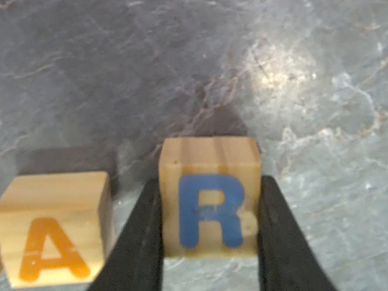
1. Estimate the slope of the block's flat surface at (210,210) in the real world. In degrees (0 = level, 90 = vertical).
14 degrees
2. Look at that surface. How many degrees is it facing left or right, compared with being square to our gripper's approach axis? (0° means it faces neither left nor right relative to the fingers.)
right by 2 degrees
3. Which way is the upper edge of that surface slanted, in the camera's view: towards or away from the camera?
towards
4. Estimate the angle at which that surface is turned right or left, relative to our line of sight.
right by 4 degrees
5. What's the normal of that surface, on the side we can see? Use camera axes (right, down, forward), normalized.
[0.01, 0.42, -0.91]
